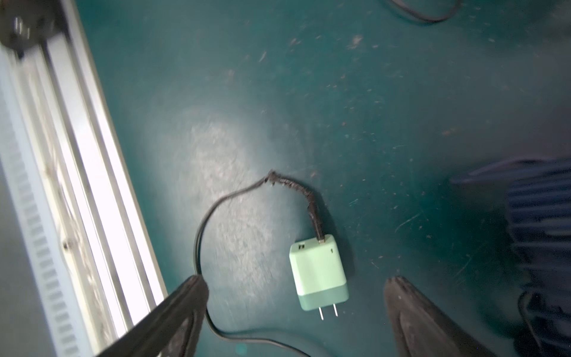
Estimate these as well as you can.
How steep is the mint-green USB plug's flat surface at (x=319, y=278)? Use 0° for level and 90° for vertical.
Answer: 2°.
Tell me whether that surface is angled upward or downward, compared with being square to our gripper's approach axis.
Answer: Upward.
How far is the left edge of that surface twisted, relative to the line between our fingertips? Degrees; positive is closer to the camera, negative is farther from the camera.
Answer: -4
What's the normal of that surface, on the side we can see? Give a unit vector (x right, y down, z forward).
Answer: x=-0.10, y=-0.07, z=-0.99
